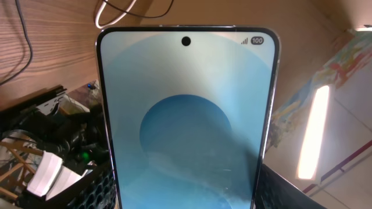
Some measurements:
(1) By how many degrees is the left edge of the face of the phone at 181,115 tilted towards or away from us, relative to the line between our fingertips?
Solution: Away from us by 2°
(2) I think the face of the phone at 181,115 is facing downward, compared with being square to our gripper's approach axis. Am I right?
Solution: No
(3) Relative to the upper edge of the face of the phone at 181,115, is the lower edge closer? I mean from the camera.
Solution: No
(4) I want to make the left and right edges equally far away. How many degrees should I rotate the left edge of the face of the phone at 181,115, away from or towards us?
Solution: Turn it towards us by 4°
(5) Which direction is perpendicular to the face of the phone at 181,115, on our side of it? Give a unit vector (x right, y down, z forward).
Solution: [-0.04, 0.31, -0.95]
